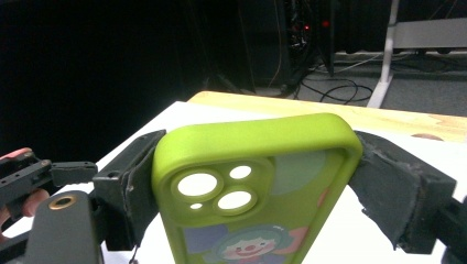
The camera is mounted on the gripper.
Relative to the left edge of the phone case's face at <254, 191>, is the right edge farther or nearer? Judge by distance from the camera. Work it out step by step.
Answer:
Normal (right, down, forward): [0.18, 0.62, -0.77]
Result: Farther.
